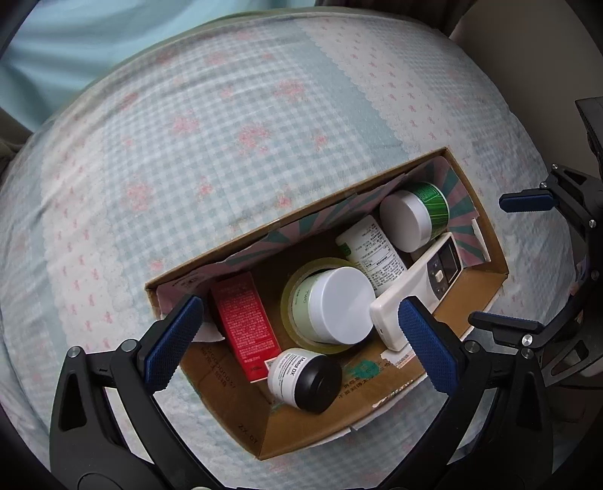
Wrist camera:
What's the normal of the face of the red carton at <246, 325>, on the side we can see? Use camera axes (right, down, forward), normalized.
[0.12, -0.17, -0.98]

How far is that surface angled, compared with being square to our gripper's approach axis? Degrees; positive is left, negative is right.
-7

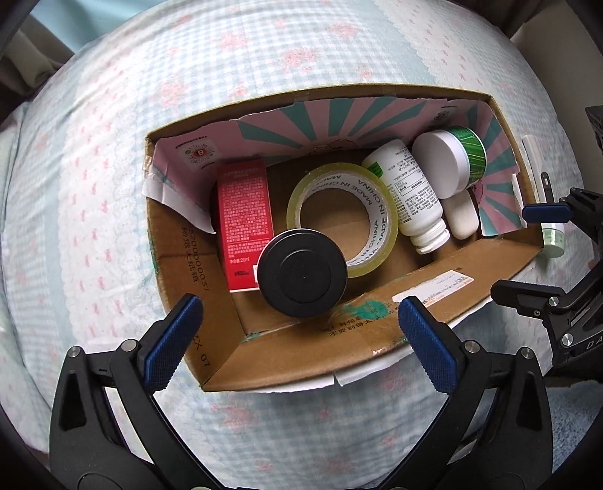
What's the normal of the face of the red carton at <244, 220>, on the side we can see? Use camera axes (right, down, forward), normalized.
[0.05, -0.05, -1.00]

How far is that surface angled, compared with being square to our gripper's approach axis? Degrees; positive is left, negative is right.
-2

